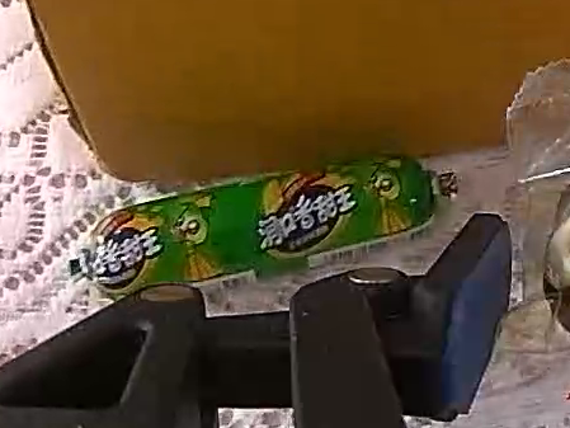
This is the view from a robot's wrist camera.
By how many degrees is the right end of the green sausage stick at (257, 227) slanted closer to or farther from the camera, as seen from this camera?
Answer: 0 deg.
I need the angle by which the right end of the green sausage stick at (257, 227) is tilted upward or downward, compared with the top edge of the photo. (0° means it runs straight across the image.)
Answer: 10 deg up.
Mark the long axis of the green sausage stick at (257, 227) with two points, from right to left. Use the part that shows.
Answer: (441, 192) and (75, 258)
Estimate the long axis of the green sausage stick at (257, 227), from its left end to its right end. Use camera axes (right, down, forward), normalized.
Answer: x=0.98, y=-0.19, z=0.03
